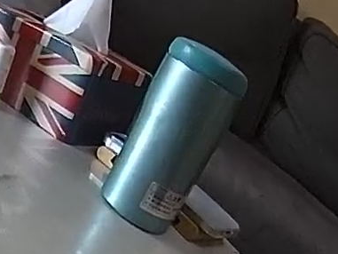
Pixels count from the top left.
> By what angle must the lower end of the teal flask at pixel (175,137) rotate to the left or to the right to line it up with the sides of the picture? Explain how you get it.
Ends: lower (132,224); upper (213,50)
Result: Turn it 25° right.
